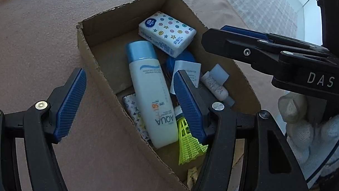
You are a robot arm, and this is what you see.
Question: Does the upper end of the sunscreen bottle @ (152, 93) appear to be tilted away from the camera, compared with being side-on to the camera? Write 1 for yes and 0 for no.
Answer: 1

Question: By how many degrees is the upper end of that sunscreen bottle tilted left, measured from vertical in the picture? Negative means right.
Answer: 17

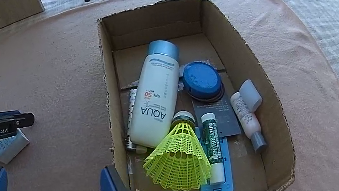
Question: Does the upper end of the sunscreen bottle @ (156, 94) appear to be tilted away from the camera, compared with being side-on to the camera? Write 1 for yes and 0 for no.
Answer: 1

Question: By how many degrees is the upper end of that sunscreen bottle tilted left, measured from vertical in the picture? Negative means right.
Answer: -11

